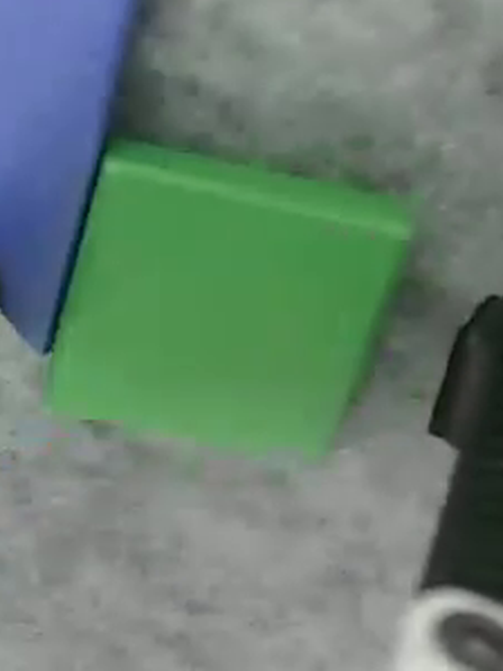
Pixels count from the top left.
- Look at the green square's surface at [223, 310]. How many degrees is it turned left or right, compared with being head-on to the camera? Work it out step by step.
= Normal (right, down, forward): x=0.03, y=0.61, z=-0.79
Result: 0°
